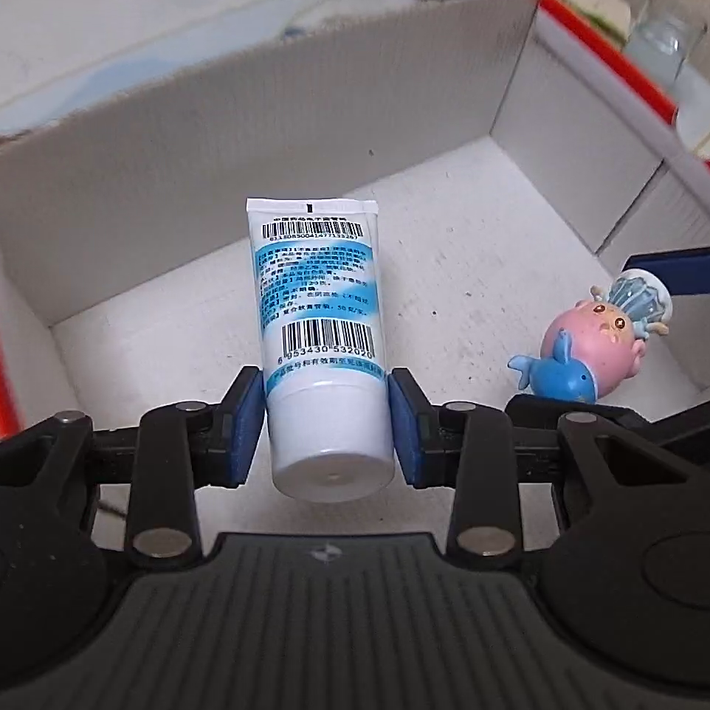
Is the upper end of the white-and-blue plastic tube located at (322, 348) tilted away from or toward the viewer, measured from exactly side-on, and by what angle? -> Away by 36°
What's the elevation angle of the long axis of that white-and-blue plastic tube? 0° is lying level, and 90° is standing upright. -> 10°
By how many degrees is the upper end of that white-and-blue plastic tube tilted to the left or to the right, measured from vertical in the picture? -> Left by 3°
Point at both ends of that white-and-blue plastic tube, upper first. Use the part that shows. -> (315, 193) and (329, 502)
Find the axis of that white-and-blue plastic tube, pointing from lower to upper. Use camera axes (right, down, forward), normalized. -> [-0.07, -0.85, 0.52]
